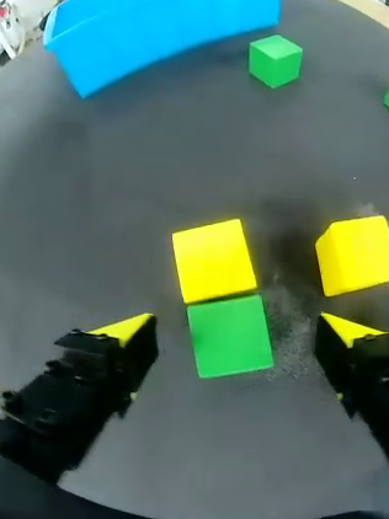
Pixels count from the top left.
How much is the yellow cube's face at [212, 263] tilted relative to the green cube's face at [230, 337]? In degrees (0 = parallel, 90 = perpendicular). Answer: 2°
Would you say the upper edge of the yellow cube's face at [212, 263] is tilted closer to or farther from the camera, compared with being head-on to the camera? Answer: farther from the camera
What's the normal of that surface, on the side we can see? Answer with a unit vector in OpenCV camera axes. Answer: [-0.19, -0.18, -0.97]
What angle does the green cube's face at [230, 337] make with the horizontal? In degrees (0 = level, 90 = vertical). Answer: 1°
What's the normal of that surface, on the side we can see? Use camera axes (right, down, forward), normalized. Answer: [-0.19, -0.21, -0.96]
